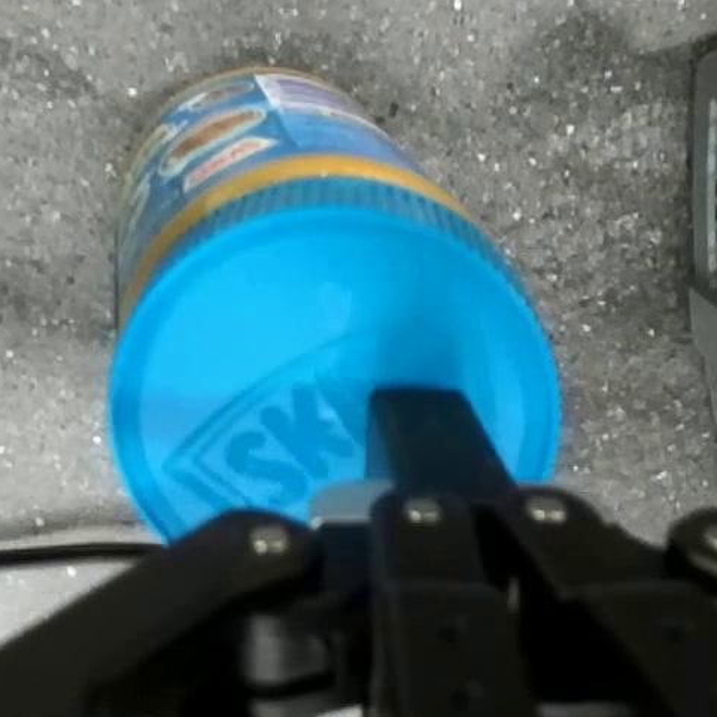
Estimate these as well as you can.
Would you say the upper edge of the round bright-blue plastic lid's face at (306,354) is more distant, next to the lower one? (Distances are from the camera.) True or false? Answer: false
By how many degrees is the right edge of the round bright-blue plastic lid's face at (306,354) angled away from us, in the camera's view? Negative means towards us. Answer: 5
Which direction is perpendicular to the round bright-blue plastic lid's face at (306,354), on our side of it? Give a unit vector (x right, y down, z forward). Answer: [0.12, 0.36, -0.92]
